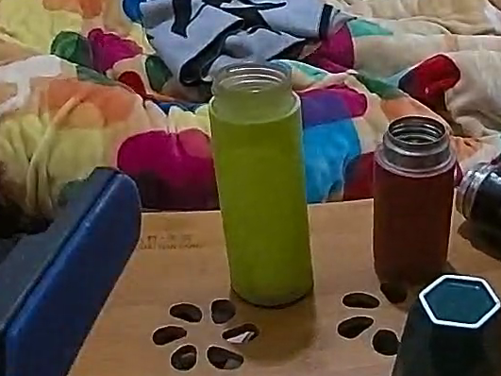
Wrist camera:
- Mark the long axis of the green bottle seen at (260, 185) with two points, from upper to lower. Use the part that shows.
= (250, 62) and (275, 306)
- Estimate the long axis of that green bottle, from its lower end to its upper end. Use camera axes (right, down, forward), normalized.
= (-0.08, -0.85, -0.52)
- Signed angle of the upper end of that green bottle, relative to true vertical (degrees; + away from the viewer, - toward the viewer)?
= 2
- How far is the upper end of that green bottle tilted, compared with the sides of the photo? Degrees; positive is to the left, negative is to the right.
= 6
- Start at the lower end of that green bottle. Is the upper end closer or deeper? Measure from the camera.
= Closer.
